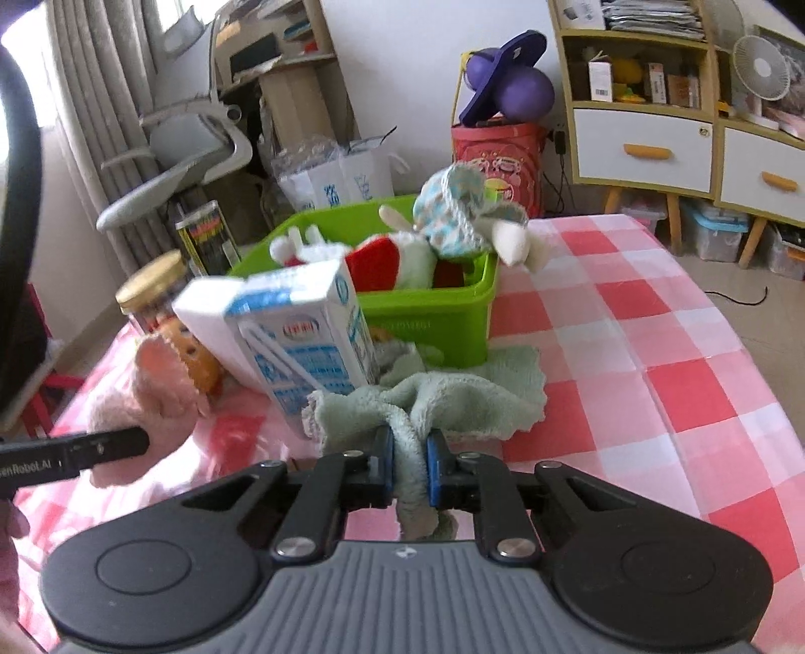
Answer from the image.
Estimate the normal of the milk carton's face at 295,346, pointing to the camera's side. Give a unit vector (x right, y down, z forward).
[-0.07, 0.60, -0.80]
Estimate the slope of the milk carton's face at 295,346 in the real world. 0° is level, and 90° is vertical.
90 degrees
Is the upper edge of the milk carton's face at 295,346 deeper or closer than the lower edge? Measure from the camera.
closer
